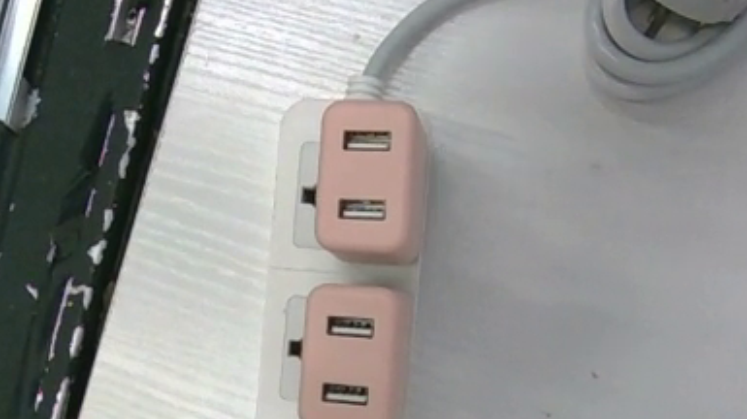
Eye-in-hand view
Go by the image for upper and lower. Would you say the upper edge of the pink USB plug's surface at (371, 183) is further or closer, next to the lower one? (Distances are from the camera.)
Further.

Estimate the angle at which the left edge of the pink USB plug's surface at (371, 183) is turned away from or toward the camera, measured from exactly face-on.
4 degrees away from the camera.

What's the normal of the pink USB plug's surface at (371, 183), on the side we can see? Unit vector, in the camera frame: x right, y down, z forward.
x=-0.06, y=-0.13, z=-0.99

